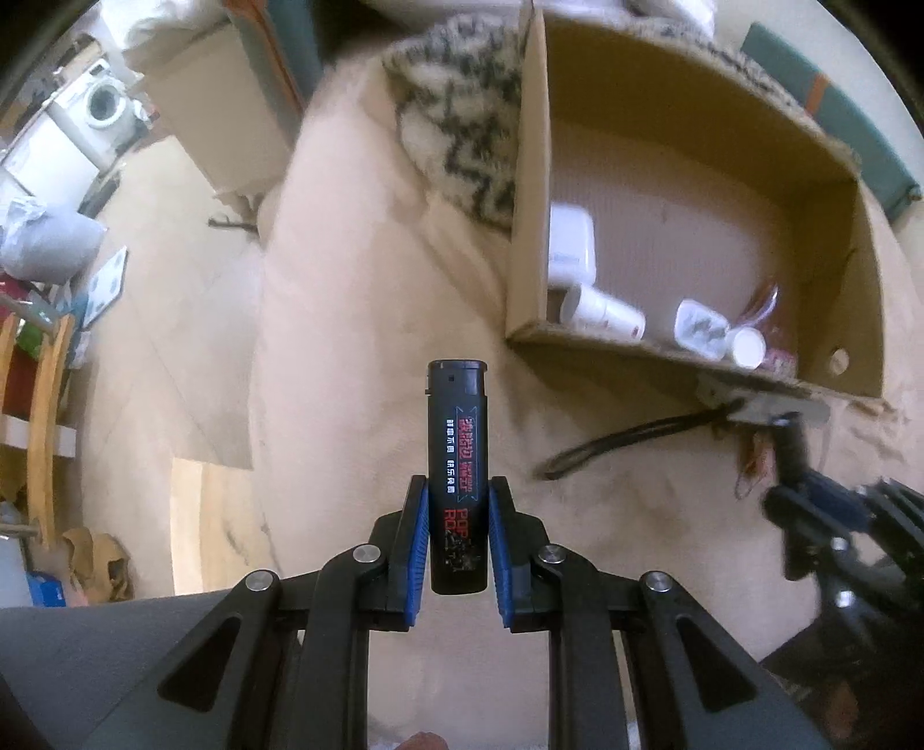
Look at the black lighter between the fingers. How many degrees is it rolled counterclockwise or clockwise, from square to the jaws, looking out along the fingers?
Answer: 0 degrees
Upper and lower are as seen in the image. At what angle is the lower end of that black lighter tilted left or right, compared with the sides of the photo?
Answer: 1 degree left
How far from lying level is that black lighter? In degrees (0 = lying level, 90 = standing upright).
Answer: 1 degree
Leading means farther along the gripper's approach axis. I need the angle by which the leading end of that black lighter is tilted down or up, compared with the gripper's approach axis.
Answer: 62 degrees up
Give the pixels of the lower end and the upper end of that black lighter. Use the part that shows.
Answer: x=456, y=594 and x=458, y=360
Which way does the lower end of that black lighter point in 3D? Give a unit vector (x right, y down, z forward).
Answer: x=-0.01, y=0.96, z=-0.27
